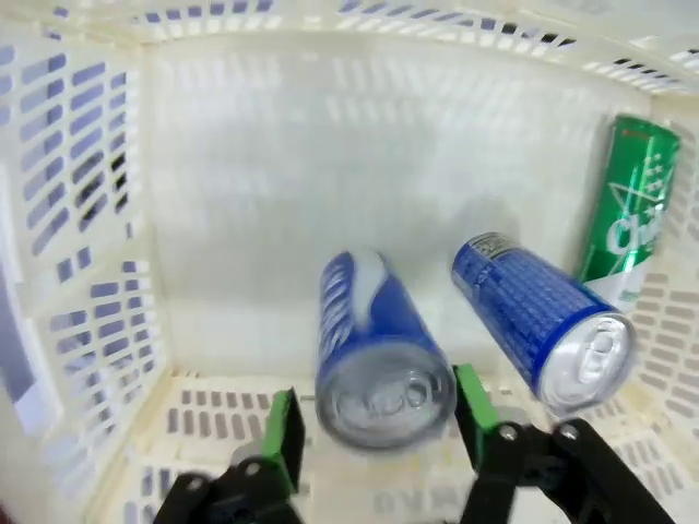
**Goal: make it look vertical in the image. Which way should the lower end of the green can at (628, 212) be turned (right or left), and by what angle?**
Turn it 13 deg right

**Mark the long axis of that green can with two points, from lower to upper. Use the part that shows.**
(601, 303) and (645, 119)

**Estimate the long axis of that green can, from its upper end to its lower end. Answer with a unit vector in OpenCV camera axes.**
[-0.16, 0.94, 0.29]

